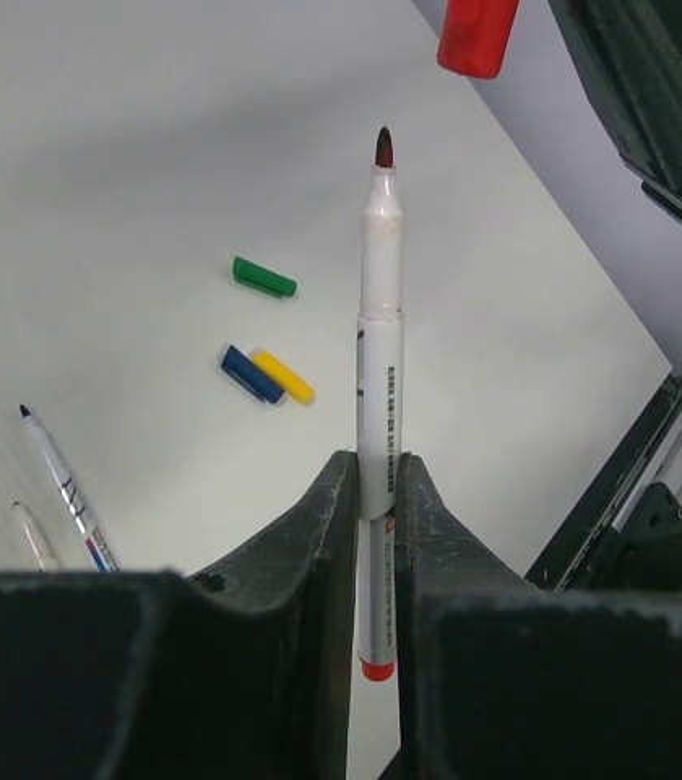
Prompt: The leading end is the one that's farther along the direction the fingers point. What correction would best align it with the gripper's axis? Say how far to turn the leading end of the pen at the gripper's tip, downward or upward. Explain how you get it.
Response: Ends: upper column 383, row 127; lower column 374, row 680
Axis, lower to upper (right, down, forward): (0.00, -0.94, -0.34)
Fingers: (0.08, -0.76, 0.65)
Result: turn it 60° down

